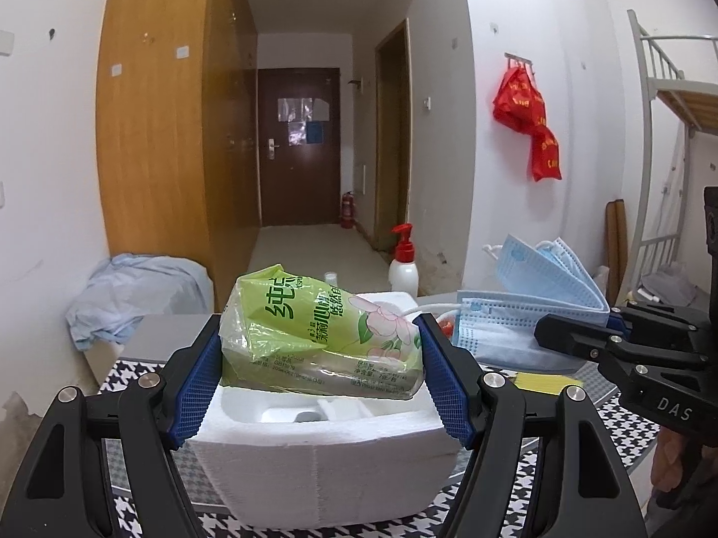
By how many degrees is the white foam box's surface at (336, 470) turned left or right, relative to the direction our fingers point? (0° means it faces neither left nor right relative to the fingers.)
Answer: 4 degrees right
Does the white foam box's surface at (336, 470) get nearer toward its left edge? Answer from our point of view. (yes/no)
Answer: yes
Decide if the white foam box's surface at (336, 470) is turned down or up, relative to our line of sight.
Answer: down
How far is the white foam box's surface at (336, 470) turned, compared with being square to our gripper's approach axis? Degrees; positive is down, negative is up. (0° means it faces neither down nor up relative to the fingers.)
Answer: 1
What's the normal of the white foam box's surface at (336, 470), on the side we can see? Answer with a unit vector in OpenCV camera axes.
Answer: x=0.20, y=0.38, z=-0.90
